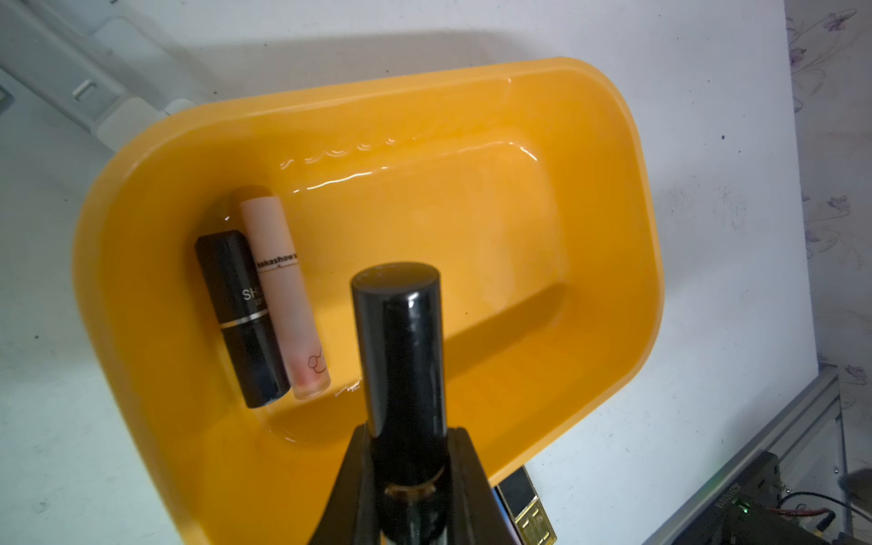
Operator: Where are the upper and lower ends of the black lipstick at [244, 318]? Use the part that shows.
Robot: [219, 232] and [268, 404]
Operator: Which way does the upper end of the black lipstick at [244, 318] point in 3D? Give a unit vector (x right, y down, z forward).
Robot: x=-0.24, y=-0.97, z=-0.10
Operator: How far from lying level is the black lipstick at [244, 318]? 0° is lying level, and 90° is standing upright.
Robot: 2°
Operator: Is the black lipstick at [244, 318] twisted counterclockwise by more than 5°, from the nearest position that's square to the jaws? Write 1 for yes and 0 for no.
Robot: 1
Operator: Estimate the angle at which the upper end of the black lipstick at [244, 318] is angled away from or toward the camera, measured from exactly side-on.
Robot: Toward by 4°
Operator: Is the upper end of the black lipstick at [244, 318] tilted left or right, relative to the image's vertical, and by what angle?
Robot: Left by 16°
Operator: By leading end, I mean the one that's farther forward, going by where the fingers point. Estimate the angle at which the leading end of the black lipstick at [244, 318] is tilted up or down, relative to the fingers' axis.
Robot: Up by 68°
